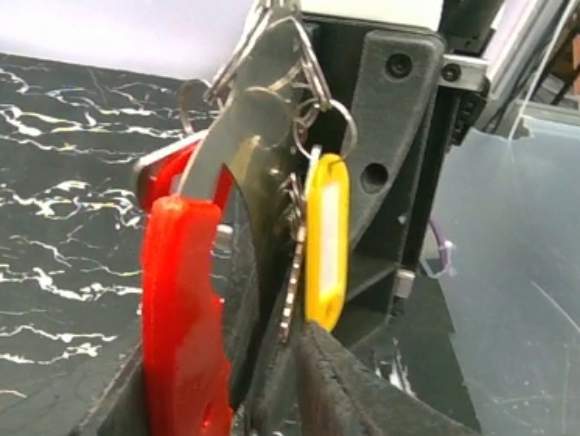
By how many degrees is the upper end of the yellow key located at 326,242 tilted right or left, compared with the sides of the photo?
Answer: 2° right
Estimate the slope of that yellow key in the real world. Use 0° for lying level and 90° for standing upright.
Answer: 43°
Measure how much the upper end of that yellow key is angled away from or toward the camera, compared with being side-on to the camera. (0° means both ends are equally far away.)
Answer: 2° away
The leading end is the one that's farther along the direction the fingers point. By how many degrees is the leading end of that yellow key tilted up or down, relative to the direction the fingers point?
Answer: 39° up
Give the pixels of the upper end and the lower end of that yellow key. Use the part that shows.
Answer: 330,154 and 322,330
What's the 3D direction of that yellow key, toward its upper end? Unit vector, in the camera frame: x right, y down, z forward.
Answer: [0.04, -1.00, 0.07]
